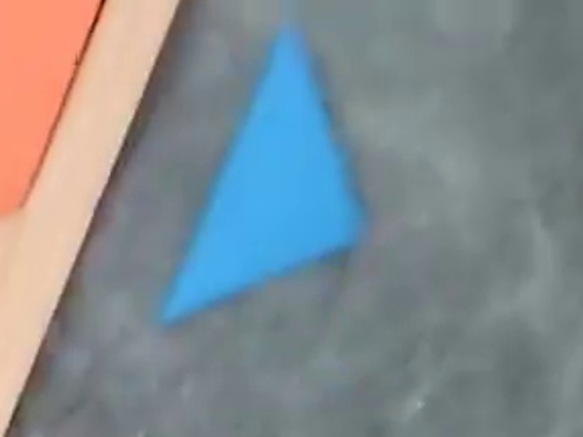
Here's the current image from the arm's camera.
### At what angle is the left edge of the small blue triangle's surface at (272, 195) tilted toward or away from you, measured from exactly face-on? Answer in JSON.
{"direction": "toward", "degrees": 16}

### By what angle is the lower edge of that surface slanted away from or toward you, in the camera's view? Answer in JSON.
{"direction": "toward", "degrees": 4}

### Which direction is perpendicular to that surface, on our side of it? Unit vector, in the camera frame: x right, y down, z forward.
[0.29, -0.04, -0.96]

